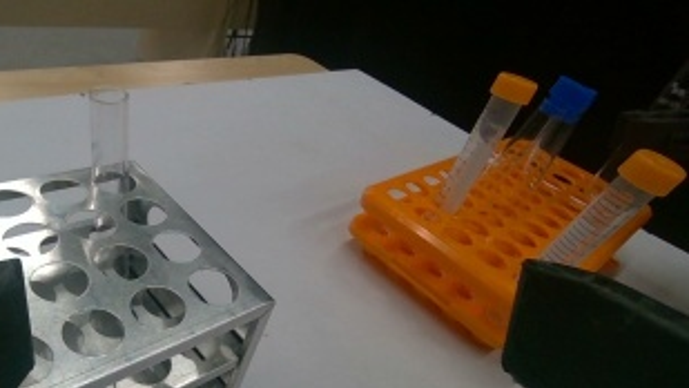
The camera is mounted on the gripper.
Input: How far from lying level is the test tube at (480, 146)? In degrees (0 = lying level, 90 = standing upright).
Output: 85 deg
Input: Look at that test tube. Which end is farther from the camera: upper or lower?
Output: The lower end
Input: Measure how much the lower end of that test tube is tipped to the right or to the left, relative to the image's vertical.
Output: 30 deg to the left
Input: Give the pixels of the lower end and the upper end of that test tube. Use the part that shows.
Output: (444, 209) and (519, 76)
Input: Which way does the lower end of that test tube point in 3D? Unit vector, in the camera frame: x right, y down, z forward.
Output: (-0.34, 0.86, 0.39)
